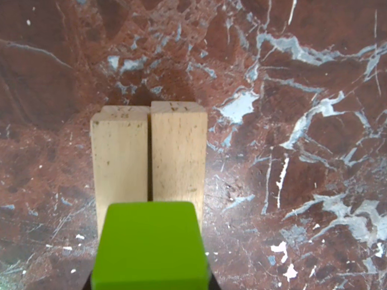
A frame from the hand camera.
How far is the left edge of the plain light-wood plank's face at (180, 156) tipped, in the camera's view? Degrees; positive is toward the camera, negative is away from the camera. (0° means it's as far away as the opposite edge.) 10
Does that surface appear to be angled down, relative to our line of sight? Yes.
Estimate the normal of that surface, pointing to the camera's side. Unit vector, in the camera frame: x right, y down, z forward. [0.21, 0.35, -0.91]
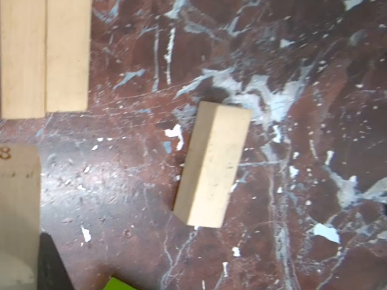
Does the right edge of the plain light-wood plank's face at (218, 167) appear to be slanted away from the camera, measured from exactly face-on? Yes.
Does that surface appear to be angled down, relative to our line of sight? Yes.
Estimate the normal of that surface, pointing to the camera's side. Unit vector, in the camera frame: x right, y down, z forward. [0.62, 0.29, -0.73]
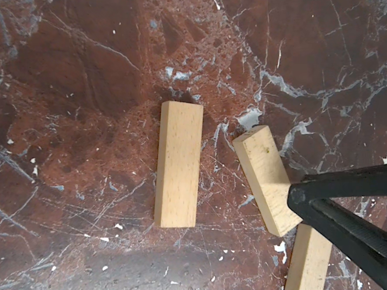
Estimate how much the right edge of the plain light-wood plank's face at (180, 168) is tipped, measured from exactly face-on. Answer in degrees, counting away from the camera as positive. 23
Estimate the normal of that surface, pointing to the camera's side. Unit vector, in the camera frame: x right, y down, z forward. [0.43, 0.01, -0.90]
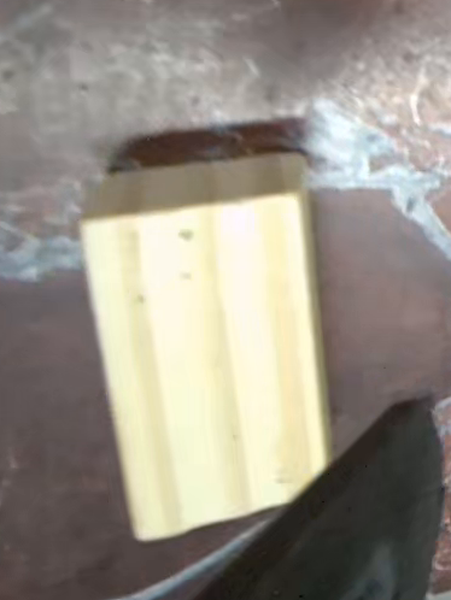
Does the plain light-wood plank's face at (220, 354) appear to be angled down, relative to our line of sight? Yes.
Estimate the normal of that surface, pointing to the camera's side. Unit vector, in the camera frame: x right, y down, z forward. [-0.04, 0.57, -0.82]
